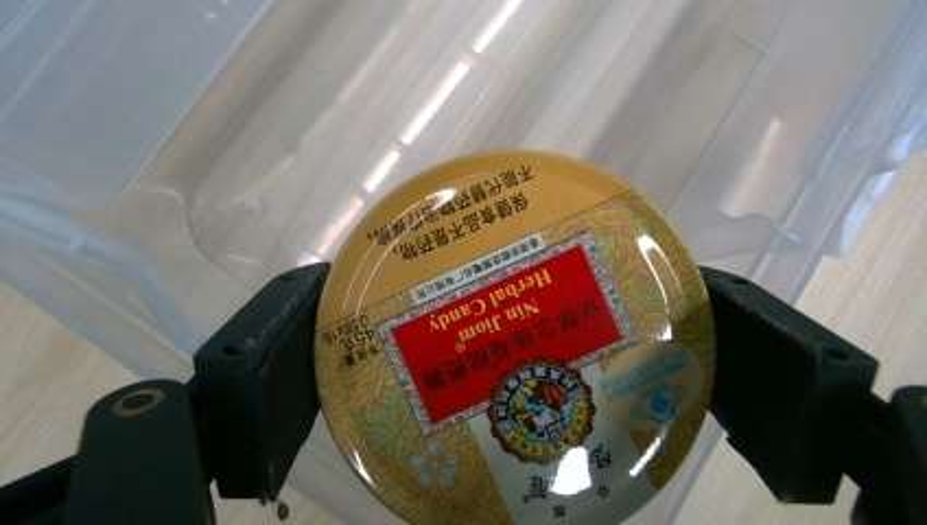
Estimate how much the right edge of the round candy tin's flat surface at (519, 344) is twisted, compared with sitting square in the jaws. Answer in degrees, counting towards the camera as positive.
-1
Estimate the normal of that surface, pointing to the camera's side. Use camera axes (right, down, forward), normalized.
x=0.02, y=-0.05, z=-1.00
